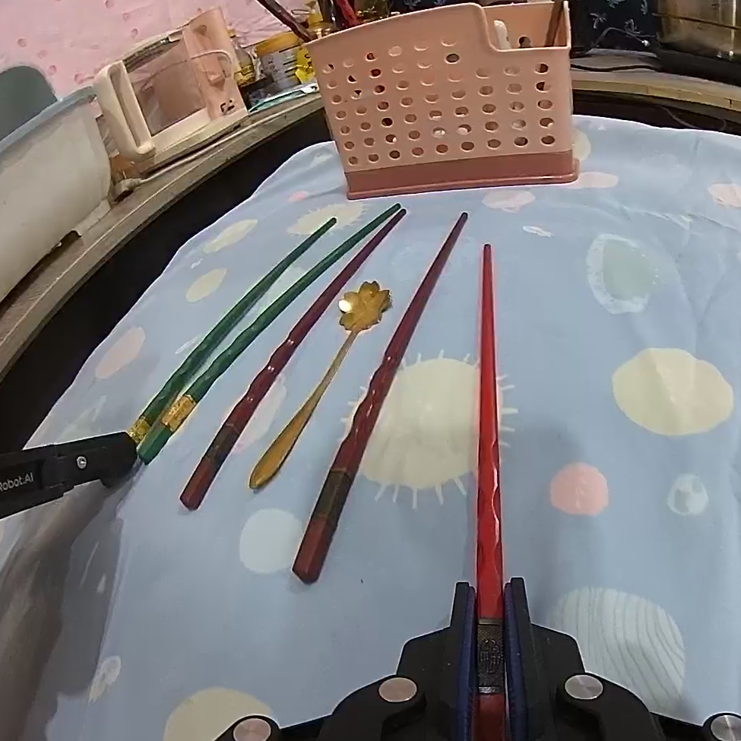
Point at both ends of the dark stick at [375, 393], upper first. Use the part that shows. [466, 212] and [301, 581]
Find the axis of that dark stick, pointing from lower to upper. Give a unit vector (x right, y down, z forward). x=0.33, y=-0.68, z=0.65
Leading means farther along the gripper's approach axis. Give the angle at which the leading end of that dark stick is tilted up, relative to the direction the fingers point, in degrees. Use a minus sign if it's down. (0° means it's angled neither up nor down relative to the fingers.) 42
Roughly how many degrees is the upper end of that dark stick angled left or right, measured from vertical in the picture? 24 degrees right
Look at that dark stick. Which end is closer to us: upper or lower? the lower end
